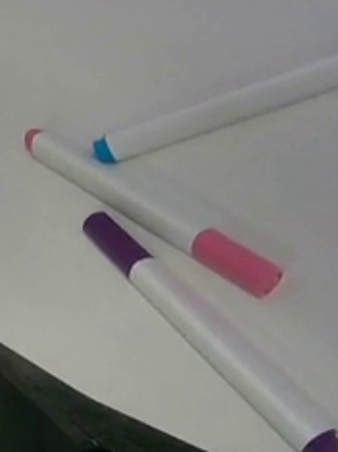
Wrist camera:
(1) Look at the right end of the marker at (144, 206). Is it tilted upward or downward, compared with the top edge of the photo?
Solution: Down.
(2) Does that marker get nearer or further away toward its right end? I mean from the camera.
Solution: Nearer.
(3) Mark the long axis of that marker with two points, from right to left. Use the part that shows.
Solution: (274, 288) and (27, 133)
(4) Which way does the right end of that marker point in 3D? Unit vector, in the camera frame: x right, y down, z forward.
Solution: (0.75, 0.53, -0.40)
